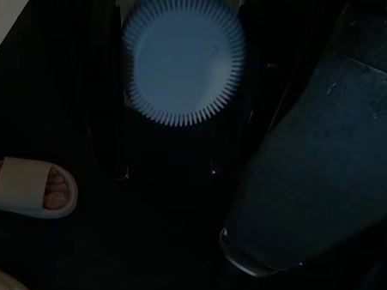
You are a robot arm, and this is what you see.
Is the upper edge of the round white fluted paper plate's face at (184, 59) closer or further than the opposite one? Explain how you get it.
Normal (right, down, forward): x=0.05, y=0.47, z=-0.88
Result: closer
